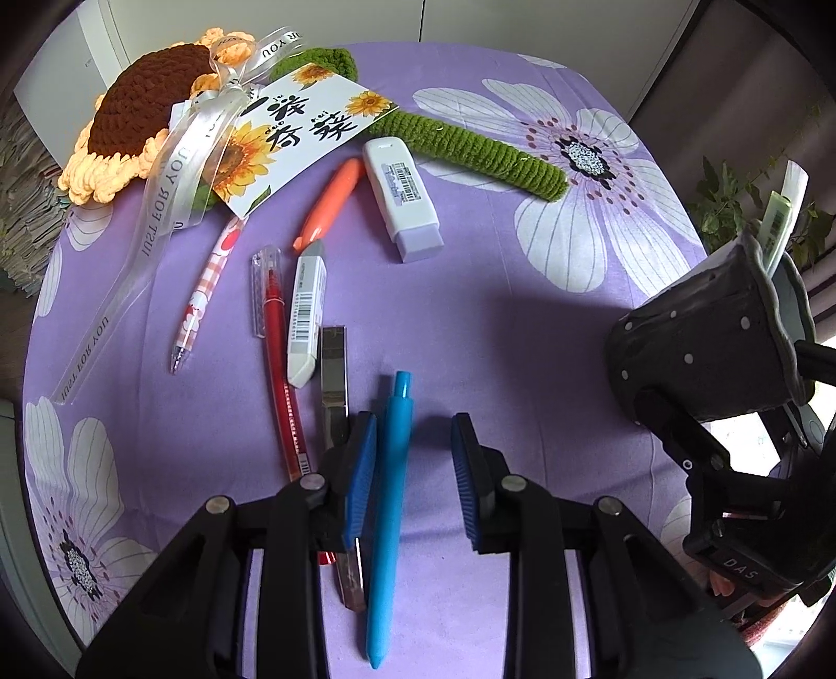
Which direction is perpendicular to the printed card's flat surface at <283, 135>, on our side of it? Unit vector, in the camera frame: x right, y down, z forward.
(0.13, -0.15, -0.98)
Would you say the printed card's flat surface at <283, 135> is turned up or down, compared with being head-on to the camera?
Up.
